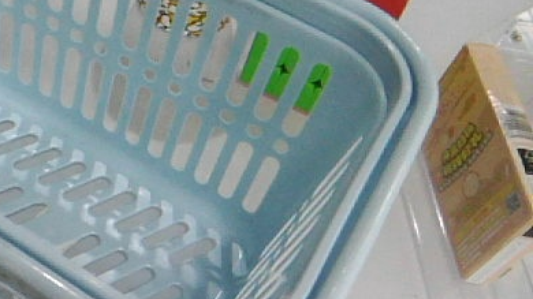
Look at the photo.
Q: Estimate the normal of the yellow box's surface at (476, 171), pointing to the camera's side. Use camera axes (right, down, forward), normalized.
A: [-0.94, -0.12, -0.32]
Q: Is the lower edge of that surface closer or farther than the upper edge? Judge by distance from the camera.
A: closer
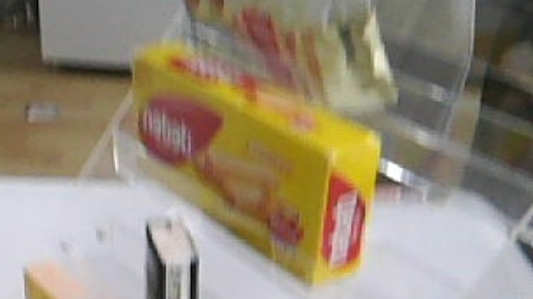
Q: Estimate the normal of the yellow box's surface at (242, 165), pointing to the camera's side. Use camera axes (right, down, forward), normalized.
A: [-0.76, 0.22, -0.61]
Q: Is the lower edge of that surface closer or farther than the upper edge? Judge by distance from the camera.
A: farther
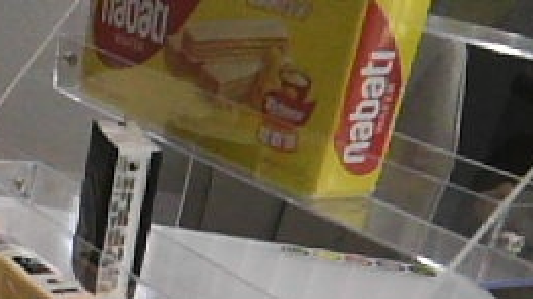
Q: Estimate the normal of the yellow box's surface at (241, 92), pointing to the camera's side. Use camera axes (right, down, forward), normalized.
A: [-0.73, 0.02, -0.68]
